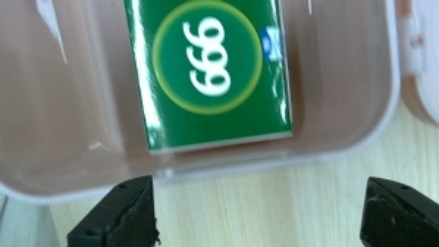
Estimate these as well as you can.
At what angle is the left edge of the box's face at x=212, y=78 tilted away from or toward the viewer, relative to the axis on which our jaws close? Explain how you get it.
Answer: Normal (right, down, forward): [-0.01, 0.02, -1.00]
Line between the fingertips: [1.00, 0.00, -0.03]
Result: Toward the viewer by 1 deg.
